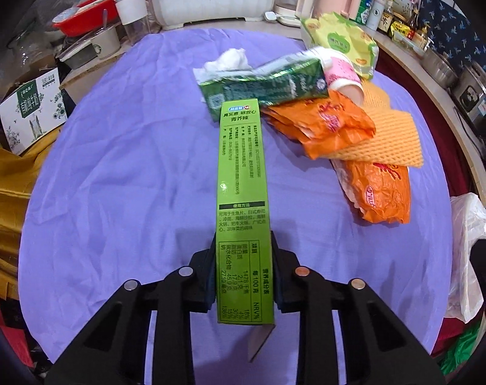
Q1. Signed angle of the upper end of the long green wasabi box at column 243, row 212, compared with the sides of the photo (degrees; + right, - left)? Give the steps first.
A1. Ends: upper column 240, row 99; lower column 246, row 325
Result: -2

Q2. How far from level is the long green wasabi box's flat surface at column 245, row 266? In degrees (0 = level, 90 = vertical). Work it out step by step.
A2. Normal (right, down, forward): [-0.15, -0.35, -0.92]
Up: [0.05, -0.36, -0.93]
Result: 12°

